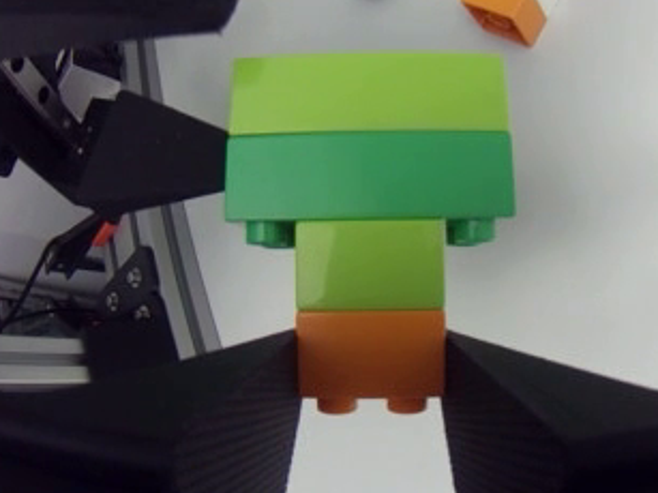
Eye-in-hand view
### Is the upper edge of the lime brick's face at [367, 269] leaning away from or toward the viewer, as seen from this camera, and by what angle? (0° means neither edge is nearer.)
0°

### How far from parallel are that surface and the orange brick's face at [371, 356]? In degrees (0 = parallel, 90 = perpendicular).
4°

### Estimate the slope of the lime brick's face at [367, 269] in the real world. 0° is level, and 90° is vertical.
32°

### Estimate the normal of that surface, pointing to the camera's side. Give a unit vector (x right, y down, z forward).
[-0.12, -0.04, -0.99]

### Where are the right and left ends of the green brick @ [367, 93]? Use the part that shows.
[506, 91] and [228, 103]

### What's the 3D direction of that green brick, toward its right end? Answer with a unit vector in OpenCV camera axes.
[0.99, -0.04, -0.10]

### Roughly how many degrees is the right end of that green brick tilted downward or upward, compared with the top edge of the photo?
2° up

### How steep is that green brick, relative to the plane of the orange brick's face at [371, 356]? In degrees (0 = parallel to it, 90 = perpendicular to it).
2°

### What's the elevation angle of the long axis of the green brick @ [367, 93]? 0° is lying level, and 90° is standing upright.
32°

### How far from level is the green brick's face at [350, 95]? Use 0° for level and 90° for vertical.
32°

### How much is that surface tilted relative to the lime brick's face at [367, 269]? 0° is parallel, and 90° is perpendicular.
1°

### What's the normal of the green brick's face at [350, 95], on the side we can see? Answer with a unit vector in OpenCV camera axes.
[-0.11, -0.06, -0.99]

